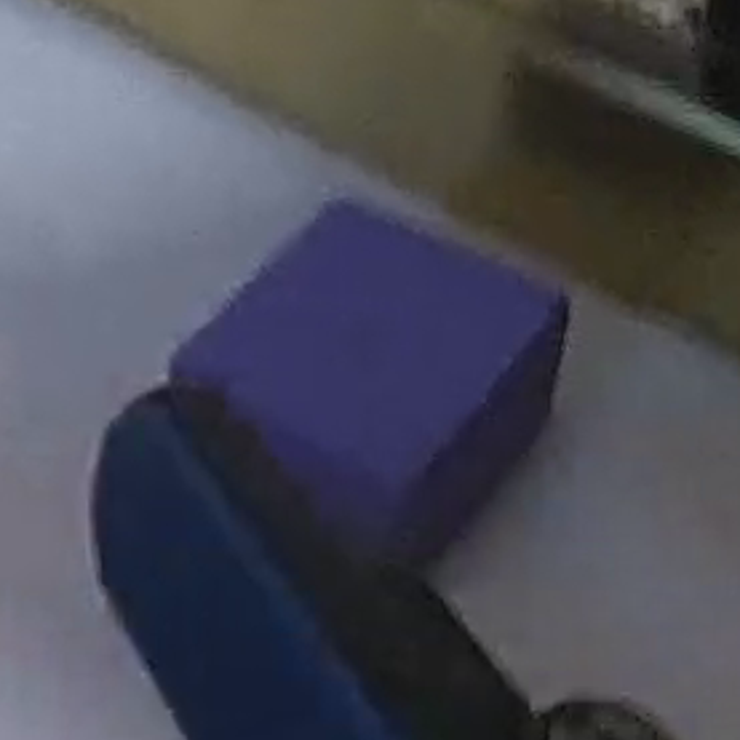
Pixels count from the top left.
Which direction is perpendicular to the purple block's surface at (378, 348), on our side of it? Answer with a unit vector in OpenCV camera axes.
[0.10, -0.69, -0.72]
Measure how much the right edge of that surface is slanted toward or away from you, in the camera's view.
8 degrees away from me.
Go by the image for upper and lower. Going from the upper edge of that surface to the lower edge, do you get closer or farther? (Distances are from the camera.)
Closer.
